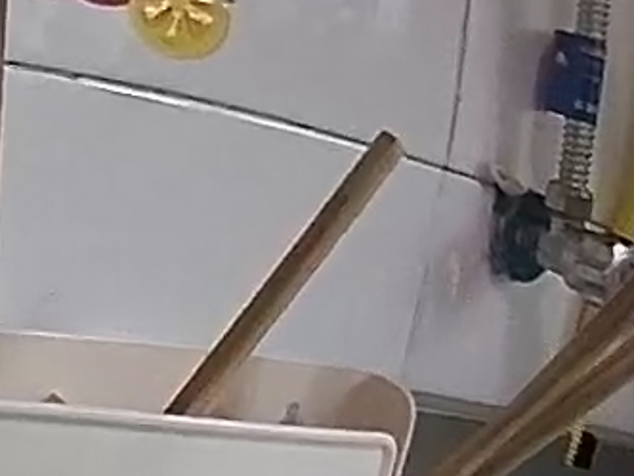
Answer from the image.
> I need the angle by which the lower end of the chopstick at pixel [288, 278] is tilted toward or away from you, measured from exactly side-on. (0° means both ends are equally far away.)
toward by 4 degrees
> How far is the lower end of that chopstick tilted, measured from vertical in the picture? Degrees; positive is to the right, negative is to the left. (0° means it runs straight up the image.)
-38
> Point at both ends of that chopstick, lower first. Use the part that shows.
[174, 419] and [396, 136]
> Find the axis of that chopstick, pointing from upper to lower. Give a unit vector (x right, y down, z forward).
(-0.63, 0.77, -0.10)
